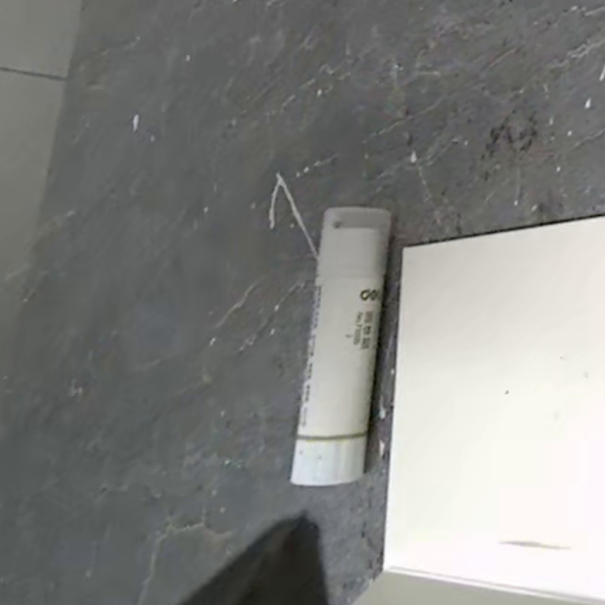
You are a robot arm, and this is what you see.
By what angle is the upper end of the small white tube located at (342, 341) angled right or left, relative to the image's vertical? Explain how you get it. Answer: Ends: upper (358, 208); lower (325, 485)
Result: right by 7°
